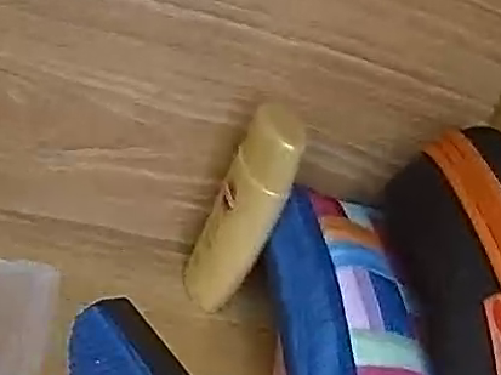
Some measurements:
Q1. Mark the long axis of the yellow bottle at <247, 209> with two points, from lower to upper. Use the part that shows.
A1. <197, 306> and <291, 109>

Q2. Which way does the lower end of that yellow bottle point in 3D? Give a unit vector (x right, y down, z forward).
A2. [-0.39, 0.79, 0.48]

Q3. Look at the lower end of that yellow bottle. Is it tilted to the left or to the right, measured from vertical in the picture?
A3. Left.

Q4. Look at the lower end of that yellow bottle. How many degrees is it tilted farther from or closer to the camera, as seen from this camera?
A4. 31 degrees farther.

